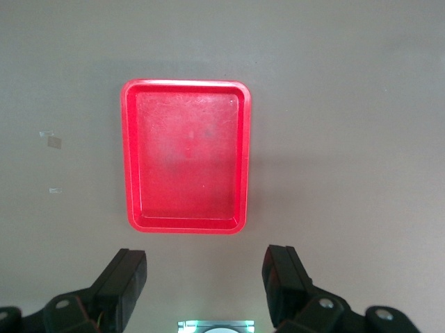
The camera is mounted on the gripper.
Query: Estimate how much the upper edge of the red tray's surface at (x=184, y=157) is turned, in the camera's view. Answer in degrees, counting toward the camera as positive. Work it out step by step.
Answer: Normal (right, down, forward): [-0.01, 0.22, -0.97]
Result: 11
